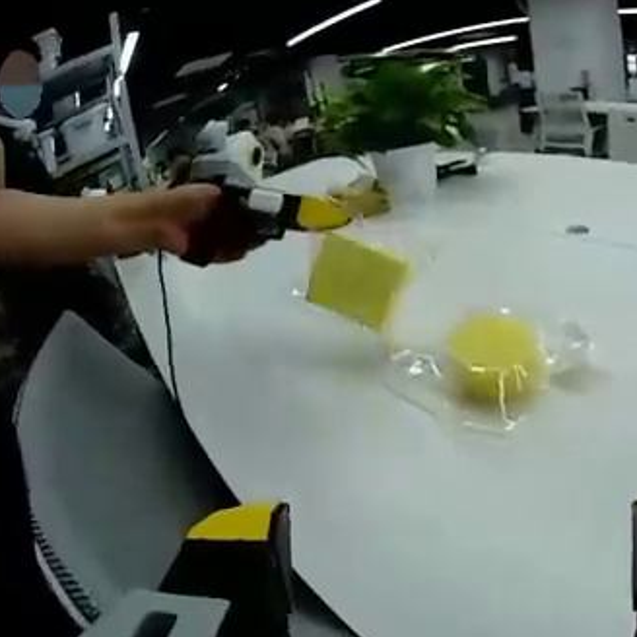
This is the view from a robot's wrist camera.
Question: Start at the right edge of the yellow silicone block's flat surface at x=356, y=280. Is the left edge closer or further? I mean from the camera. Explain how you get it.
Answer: Normal (right, down, forward): [-0.28, 0.27, -0.92]
Result: Further

